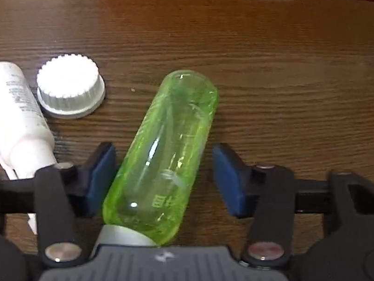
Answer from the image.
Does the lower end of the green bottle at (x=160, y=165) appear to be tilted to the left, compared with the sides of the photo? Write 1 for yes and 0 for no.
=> 1
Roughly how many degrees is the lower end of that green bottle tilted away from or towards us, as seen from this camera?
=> 30 deg towards
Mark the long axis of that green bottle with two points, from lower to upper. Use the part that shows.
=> (x=123, y=256) and (x=196, y=72)
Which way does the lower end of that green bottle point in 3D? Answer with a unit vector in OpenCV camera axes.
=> [-0.27, 0.79, -0.54]
